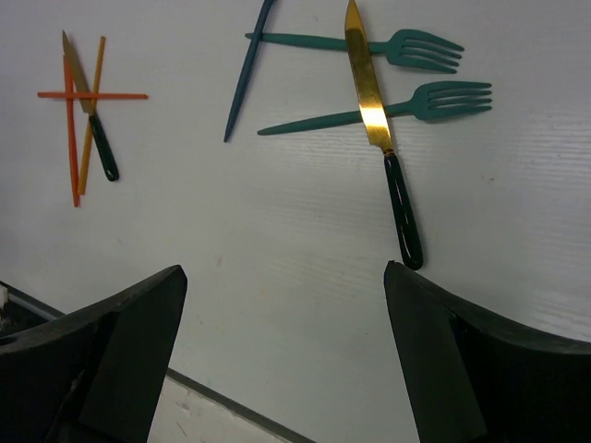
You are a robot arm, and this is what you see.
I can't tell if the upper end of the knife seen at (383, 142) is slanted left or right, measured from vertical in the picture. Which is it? left
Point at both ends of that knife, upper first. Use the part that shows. (343, 3) and (419, 268)
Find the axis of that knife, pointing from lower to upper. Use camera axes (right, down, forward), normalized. (-0.26, -0.96, 0.05)
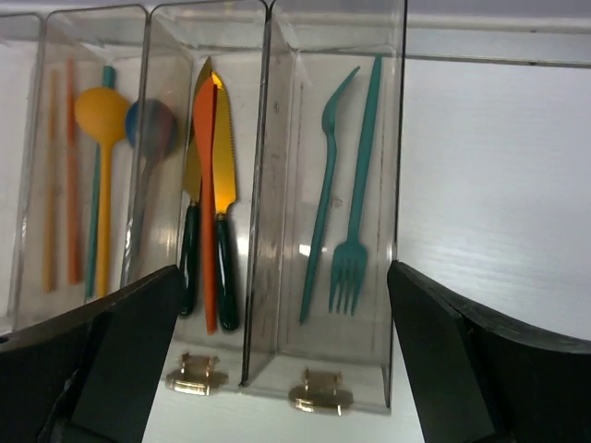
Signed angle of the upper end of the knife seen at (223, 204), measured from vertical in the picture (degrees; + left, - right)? 1
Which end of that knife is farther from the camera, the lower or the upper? the upper end
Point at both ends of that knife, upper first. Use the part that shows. (221, 72) and (226, 330)
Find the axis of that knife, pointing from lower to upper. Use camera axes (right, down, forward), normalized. (-0.04, -0.99, 0.11)
